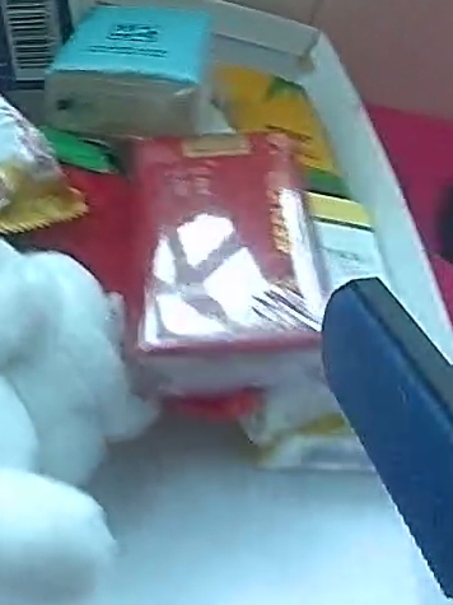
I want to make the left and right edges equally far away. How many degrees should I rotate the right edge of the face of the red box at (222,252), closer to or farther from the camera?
Turn it 3 degrees closer to the camera.
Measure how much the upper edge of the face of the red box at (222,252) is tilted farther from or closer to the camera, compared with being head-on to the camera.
41 degrees farther.
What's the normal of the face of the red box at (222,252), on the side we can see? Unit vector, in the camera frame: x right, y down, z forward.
[0.05, -0.60, -0.80]
